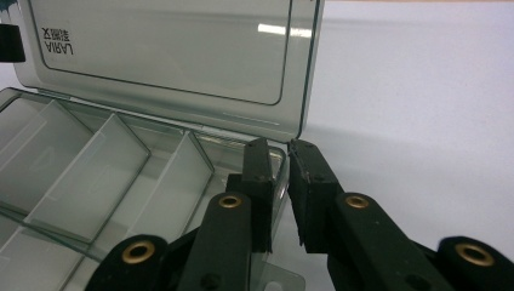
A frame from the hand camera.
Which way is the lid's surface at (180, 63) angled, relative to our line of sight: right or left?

left

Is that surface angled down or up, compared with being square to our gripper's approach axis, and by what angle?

down by 2 degrees

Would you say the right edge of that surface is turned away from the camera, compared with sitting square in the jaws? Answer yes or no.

no

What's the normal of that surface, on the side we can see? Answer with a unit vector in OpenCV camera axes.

[-0.31, 0.32, -0.89]

